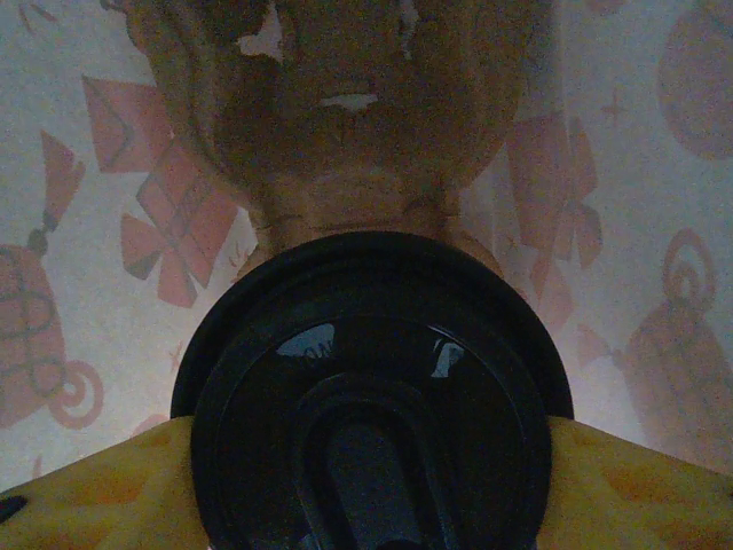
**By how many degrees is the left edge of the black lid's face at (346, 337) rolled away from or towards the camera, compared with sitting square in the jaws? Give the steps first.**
Normal (right, down, forward): [0.00, 0.14, -0.99]
Line between the fingertips: [1.00, -0.01, -0.01]
Result: towards the camera by 1°

